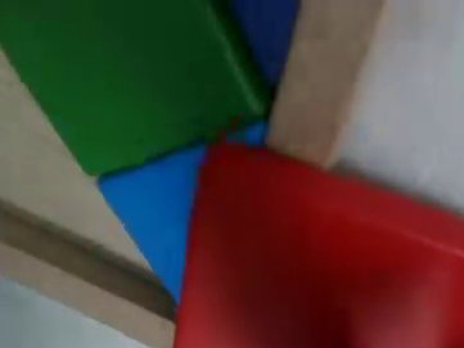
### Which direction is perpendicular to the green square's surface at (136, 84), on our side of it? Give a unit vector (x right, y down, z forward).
(-0.40, 0.42, -0.81)

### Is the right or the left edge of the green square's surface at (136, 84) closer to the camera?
The right edge.

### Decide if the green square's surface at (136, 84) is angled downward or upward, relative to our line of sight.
Downward.

